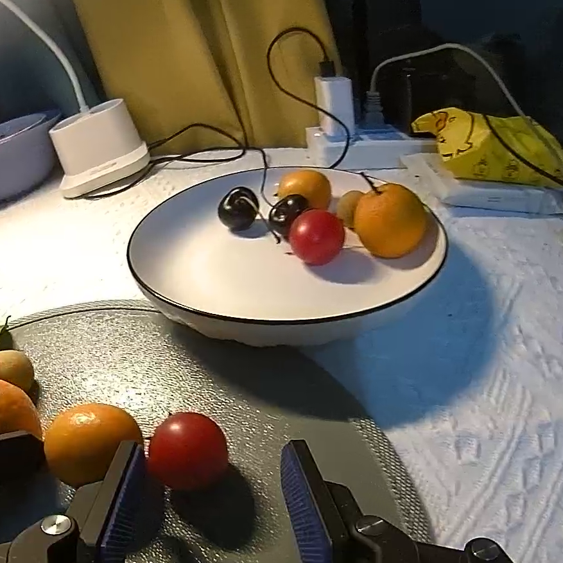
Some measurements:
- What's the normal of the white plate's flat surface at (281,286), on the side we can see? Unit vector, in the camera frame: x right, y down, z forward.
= (-0.07, -0.80, -0.59)
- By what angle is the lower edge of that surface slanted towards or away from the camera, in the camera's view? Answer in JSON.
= {"direction": "towards", "degrees": 53}
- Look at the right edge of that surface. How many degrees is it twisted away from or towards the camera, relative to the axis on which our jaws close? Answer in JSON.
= {"direction": "towards", "degrees": 11}
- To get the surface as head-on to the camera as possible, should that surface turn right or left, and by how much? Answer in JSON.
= {"turn": "right", "degrees": 6}
